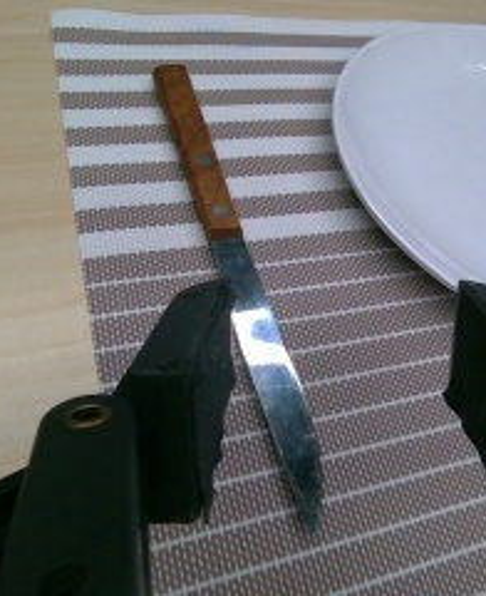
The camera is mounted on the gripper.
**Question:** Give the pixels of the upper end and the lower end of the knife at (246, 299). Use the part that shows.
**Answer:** (168, 65) and (324, 527)

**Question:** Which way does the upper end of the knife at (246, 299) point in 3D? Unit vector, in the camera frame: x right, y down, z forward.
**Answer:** (-0.29, -0.86, 0.43)

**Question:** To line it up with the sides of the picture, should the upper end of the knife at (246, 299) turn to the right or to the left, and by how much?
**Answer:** Turn it to the right by 19°.

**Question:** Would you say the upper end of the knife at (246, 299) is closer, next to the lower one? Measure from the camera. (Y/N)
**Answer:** N

